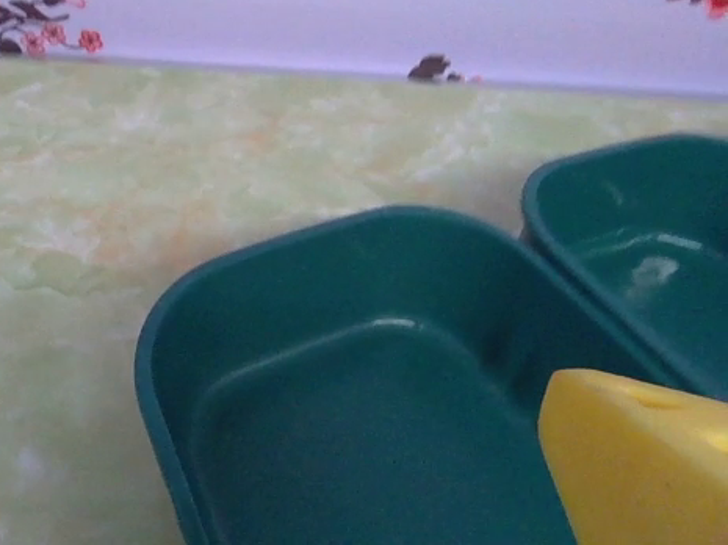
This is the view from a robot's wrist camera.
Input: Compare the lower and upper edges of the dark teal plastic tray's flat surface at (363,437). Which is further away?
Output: Upper
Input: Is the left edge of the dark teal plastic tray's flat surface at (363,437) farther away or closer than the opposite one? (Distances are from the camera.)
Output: Closer
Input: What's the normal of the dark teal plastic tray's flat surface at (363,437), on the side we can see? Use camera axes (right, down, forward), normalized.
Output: x=0.18, y=-0.64, z=-0.75
